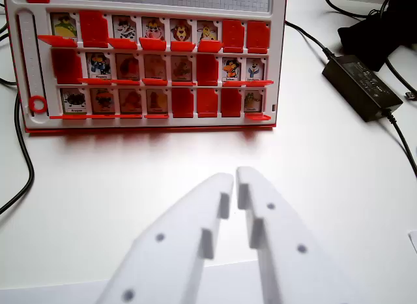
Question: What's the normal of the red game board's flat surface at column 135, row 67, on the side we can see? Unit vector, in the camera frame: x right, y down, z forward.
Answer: x=0.17, y=0.30, z=-0.94

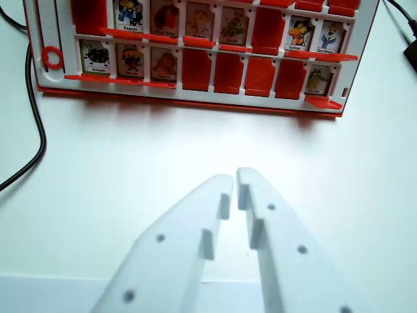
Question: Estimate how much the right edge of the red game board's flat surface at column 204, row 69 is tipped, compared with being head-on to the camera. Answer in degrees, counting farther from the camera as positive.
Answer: 2

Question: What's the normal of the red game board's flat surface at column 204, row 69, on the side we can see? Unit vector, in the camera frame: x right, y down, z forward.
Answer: x=0.05, y=0.45, z=-0.89

